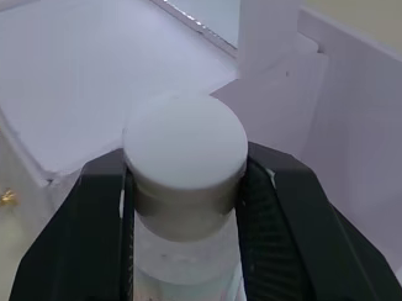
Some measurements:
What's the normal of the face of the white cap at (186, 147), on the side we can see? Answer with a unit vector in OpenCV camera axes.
x=0.07, y=-0.67, z=-0.74
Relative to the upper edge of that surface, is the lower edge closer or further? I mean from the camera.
closer
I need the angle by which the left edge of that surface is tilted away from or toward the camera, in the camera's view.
4° toward the camera
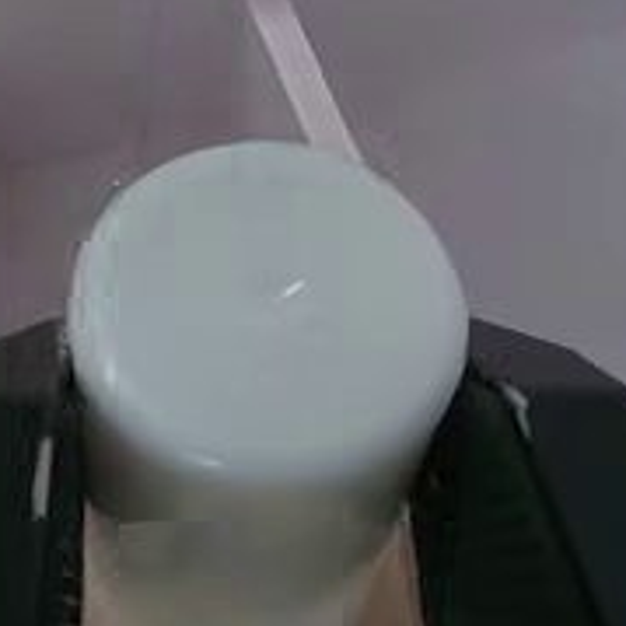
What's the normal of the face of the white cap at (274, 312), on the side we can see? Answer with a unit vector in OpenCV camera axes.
x=0.07, y=-0.48, z=-0.88
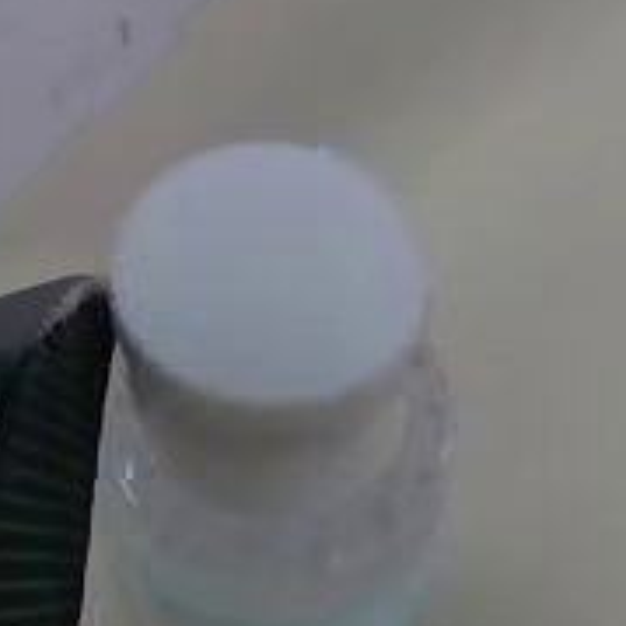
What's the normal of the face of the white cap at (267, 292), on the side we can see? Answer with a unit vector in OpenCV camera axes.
x=0.20, y=-0.46, z=-0.86
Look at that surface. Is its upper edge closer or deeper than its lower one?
deeper
